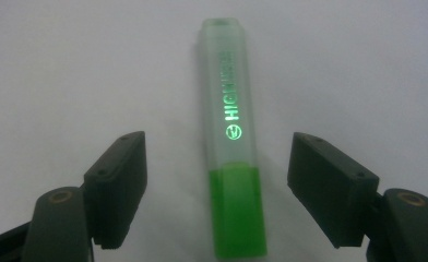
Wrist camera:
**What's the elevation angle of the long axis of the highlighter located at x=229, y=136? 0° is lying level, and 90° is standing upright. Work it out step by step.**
Ends: lower x=239, y=258; upper x=219, y=17
Axis, upper to lower (right, down, forward): [0.07, 0.97, -0.22]
Up: [0.08, -0.21, -0.97]
Result: 1 deg

